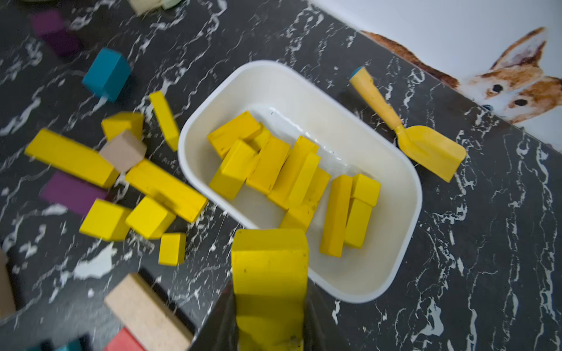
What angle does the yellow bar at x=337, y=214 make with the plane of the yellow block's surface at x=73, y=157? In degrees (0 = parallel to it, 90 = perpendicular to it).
4 degrees
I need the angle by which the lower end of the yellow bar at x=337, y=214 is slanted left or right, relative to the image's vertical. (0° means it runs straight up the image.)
9 degrees left
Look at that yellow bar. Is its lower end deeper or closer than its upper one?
Closer
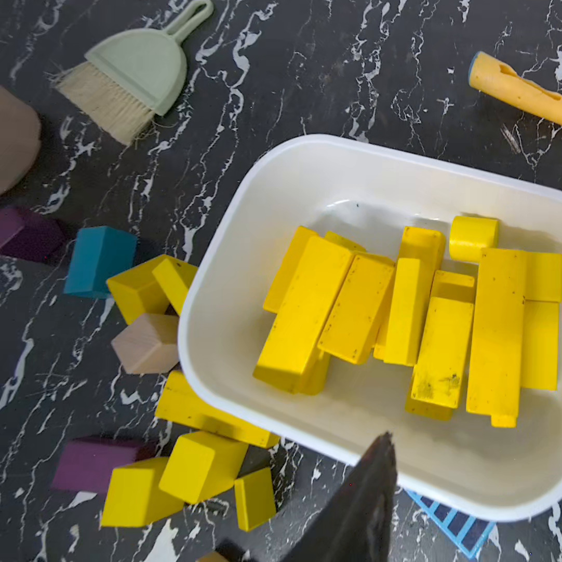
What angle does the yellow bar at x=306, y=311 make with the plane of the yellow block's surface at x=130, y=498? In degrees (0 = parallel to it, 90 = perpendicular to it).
6 degrees
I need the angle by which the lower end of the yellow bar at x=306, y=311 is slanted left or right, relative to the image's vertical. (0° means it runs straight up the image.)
20 degrees left
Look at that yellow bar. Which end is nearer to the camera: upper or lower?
Upper
